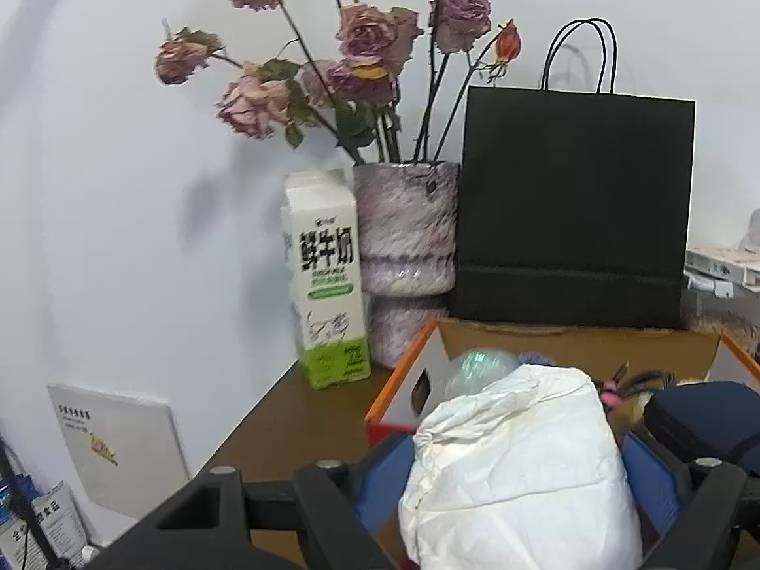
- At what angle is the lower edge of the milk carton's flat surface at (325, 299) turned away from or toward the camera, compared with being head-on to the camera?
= away by 14°
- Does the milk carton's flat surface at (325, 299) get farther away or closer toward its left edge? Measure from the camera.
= closer
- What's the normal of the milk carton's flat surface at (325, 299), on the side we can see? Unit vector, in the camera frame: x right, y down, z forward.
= x=0.34, y=0.21, z=-0.92
